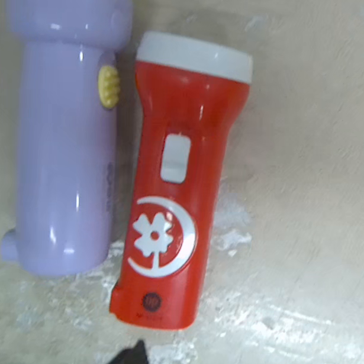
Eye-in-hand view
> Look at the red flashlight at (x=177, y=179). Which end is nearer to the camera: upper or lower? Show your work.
Ends: upper (x=196, y=39); lower (x=158, y=329)
Axis, lower to upper (right, down, forward): (0.12, -0.96, -0.24)
Result: Upper
